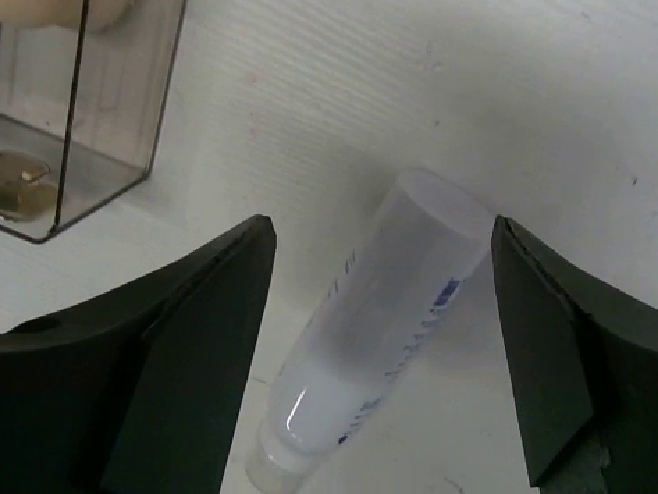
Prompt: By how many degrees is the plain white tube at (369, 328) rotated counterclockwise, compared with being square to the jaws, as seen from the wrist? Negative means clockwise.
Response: -32

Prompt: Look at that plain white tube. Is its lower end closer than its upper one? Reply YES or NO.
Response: NO

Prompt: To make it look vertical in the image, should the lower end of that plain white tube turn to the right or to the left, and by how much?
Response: turn it 33° right

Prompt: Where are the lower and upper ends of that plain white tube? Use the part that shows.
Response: (263, 492) and (460, 187)

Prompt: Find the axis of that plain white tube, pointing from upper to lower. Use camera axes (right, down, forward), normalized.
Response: (-0.43, 0.75, 0.50)

